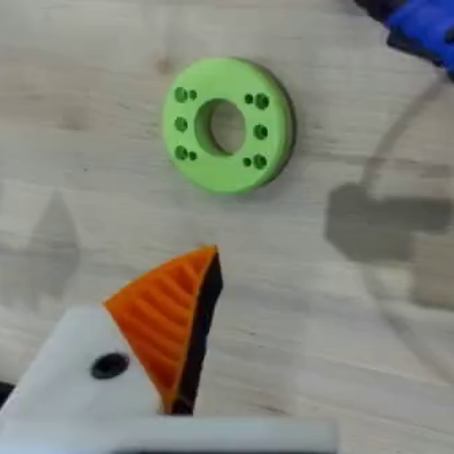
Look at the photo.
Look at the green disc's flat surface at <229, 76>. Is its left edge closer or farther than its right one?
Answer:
farther
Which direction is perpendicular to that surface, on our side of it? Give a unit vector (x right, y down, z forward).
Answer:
x=-0.46, y=0.20, z=-0.86
